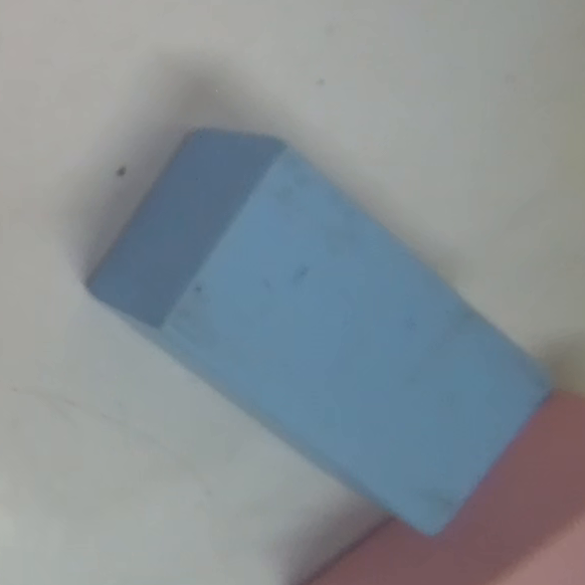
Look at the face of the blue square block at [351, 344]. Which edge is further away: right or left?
right

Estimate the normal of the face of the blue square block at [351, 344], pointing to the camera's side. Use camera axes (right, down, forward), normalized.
x=0.72, y=0.29, z=-0.63

